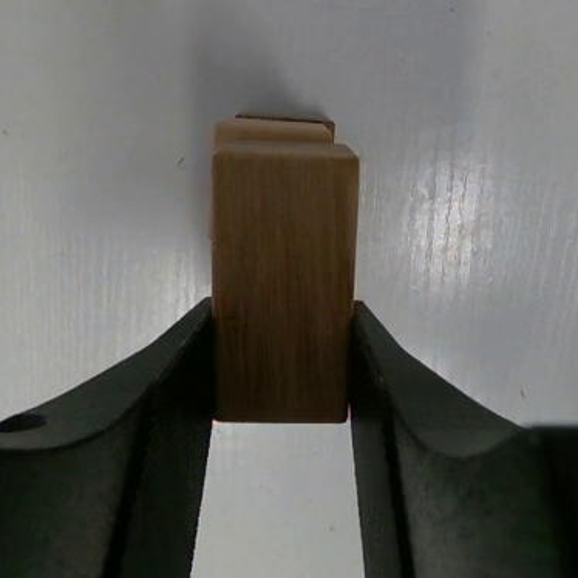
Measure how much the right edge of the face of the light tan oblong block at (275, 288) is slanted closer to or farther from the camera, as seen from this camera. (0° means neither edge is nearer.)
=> closer by 1 degree
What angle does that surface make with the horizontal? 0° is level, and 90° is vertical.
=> 1 degree
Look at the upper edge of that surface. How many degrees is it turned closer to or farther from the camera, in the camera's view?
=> closer by 18 degrees
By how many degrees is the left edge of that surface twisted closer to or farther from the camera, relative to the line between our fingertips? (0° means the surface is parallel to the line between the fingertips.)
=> closer by 2 degrees
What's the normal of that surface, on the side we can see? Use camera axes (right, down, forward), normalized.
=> x=0.00, y=0.31, z=-0.95
